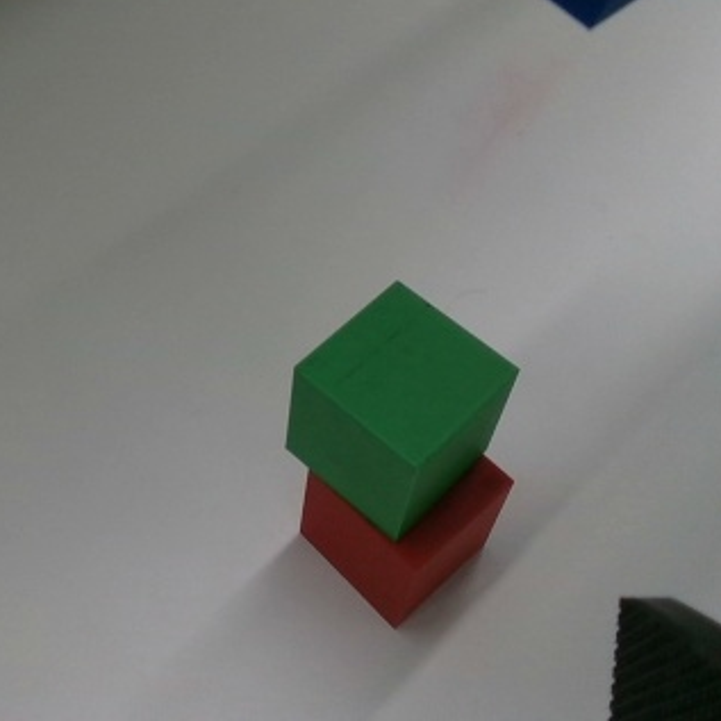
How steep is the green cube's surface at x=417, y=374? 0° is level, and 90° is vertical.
6°
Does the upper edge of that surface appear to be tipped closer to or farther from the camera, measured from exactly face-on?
farther from the camera
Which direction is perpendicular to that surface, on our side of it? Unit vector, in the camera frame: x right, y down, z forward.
(0.08, -0.43, -0.90)
